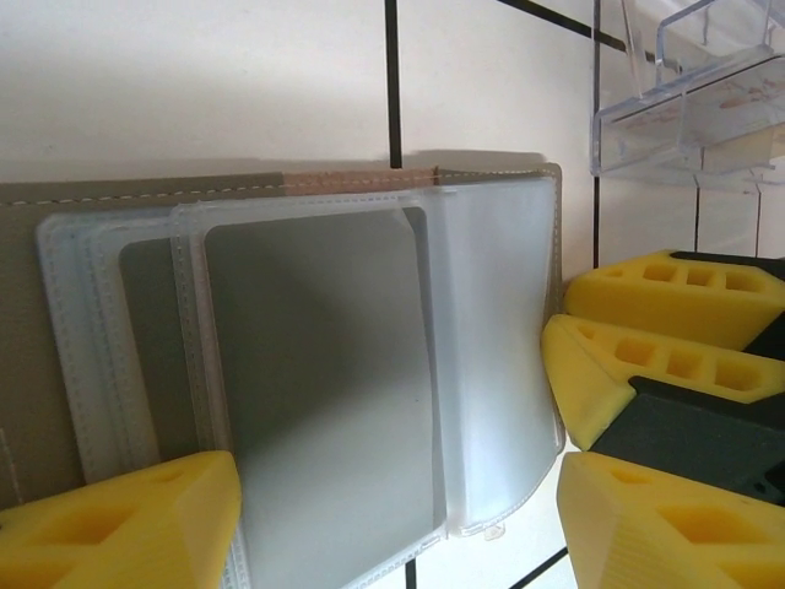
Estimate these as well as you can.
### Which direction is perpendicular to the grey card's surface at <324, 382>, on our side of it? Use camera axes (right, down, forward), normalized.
x=0.62, y=0.07, z=-0.78

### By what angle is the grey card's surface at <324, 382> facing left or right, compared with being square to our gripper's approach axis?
40° right.

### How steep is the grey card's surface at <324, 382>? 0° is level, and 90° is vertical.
1°.

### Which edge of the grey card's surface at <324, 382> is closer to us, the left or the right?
The left edge.

